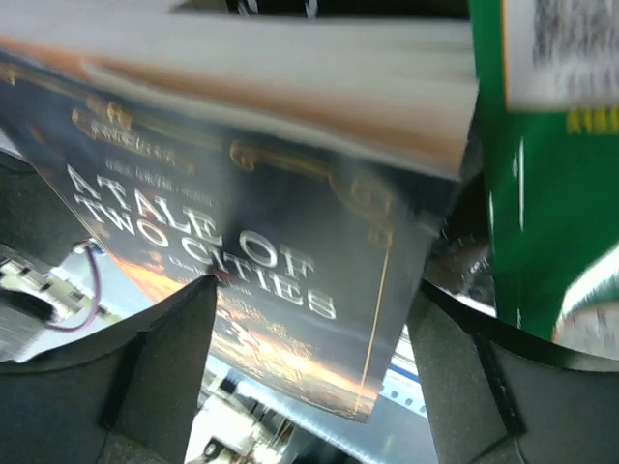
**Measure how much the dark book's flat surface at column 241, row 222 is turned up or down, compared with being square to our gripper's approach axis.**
2 degrees down

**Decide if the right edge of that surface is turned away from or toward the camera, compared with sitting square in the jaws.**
Toward

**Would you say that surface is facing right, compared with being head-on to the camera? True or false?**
False

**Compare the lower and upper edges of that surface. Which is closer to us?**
Upper

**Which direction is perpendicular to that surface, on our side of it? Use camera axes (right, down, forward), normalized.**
[-0.41, 0.72, -0.57]

